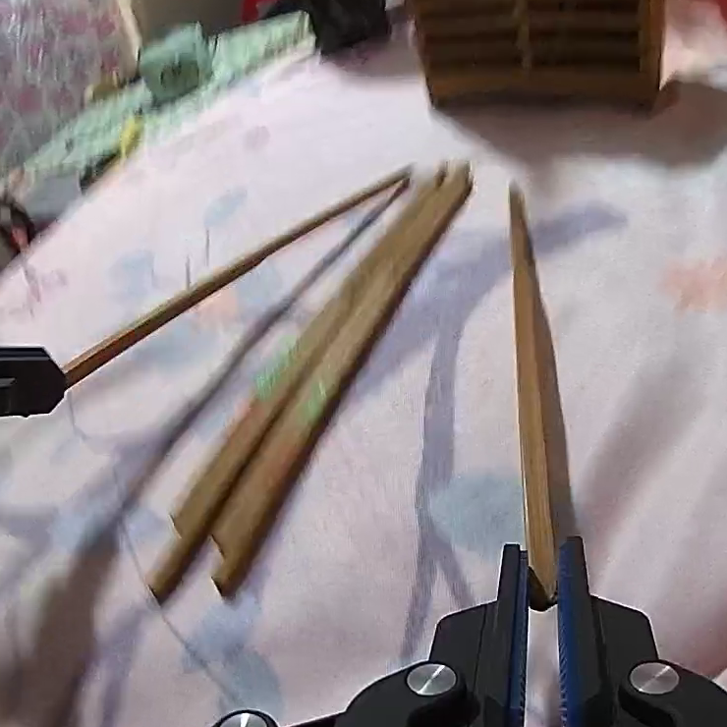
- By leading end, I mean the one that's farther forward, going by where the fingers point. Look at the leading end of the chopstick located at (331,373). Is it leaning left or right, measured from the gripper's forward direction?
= Right.
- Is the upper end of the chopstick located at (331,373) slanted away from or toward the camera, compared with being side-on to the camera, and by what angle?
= 37 degrees away.
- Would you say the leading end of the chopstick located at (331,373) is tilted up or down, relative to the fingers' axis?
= Up.
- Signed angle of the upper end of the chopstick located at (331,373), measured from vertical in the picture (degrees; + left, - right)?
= -32
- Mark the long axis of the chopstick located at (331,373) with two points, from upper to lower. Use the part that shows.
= (472,169) and (211,588)
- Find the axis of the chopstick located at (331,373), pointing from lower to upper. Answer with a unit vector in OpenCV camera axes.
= [0.43, -0.71, 0.55]
